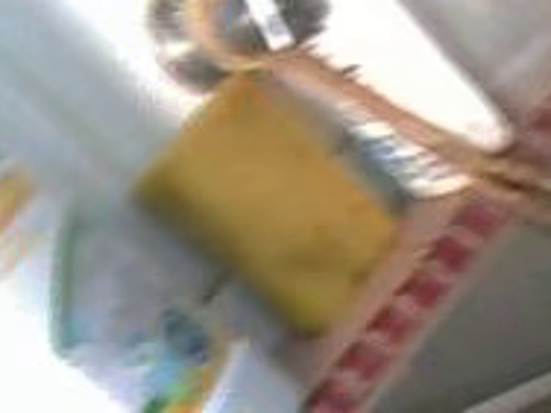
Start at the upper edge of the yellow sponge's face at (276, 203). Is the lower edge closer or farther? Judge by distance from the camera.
closer

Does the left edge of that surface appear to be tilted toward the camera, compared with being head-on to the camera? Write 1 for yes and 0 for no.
1

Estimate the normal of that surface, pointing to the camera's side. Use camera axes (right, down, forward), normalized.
[0.35, -0.14, -0.93]

